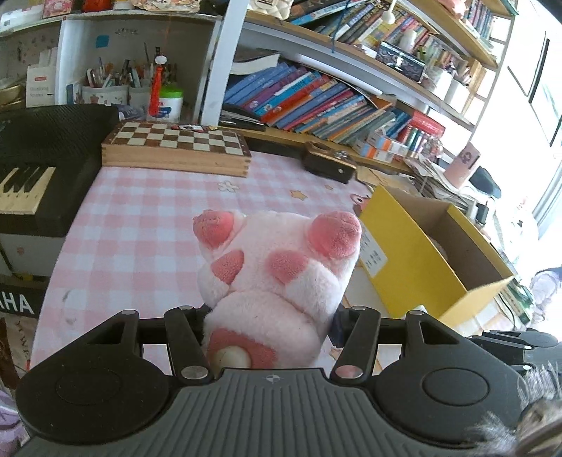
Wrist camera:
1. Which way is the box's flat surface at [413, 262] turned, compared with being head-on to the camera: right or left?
Left
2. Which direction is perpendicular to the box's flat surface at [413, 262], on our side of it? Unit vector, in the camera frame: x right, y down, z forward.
[-0.91, -0.07, -0.40]
